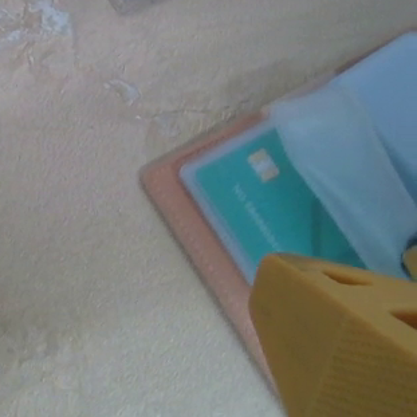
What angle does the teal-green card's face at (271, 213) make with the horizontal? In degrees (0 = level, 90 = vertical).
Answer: 2 deg.
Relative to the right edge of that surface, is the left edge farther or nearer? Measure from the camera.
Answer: Nearer.
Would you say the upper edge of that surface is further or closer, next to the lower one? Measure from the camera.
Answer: Further.
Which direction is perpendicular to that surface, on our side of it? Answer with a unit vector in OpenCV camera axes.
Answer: (0.38, -0.21, -0.90)
